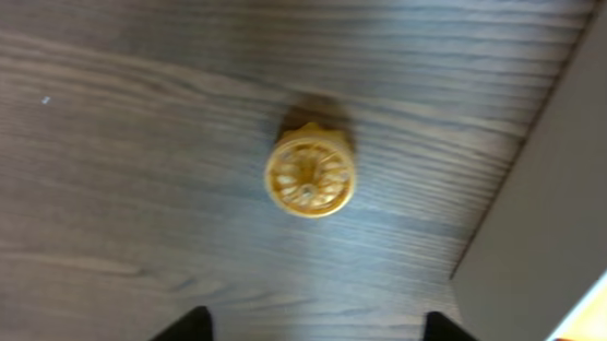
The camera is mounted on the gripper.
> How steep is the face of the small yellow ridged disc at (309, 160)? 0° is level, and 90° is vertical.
3 degrees
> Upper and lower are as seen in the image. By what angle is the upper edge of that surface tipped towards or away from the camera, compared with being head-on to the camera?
Towards by 23 degrees
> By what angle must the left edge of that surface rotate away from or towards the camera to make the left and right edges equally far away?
Turn it towards the camera by 7 degrees
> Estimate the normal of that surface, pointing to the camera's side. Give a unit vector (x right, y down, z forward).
[-0.13, 0.41, -0.90]
